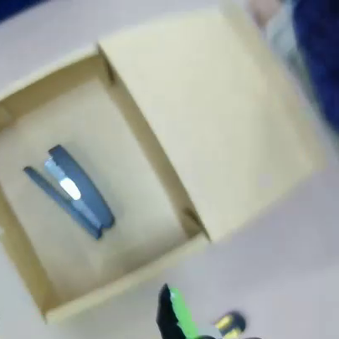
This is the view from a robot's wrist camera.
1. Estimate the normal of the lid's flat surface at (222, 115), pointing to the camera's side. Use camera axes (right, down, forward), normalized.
(0.32, -0.20, -0.93)
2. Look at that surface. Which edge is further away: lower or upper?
The upper edge
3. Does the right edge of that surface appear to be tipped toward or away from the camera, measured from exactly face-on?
Away from the camera
